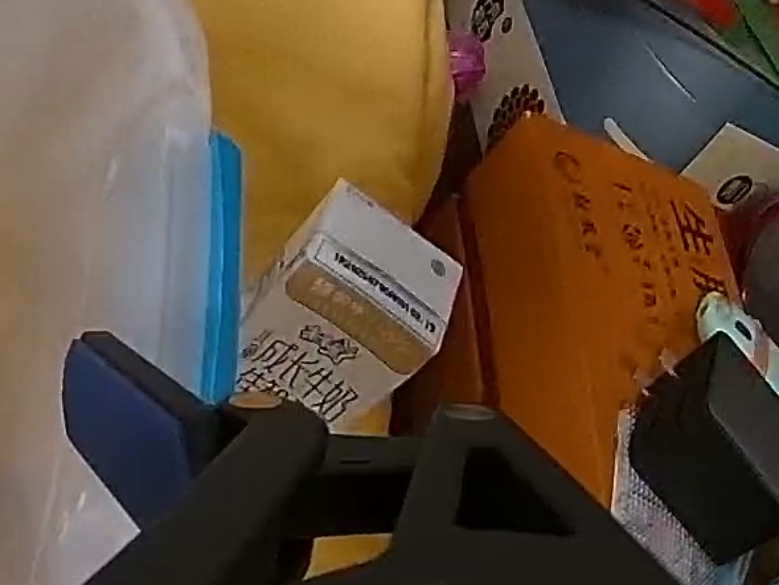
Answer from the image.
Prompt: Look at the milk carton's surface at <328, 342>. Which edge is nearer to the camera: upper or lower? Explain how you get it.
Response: Normal (right, down, forward): x=-0.23, y=0.62, z=-0.75
Result: the upper edge

